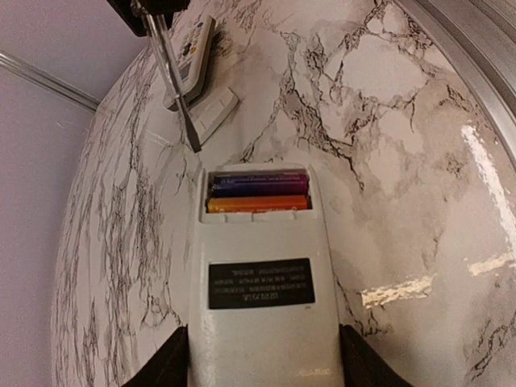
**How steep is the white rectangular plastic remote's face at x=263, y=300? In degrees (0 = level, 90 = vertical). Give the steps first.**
Normal (right, down, forward): (-0.02, -0.58, -0.82)
Up: (-0.63, -0.32, -0.71)
Result: 39°

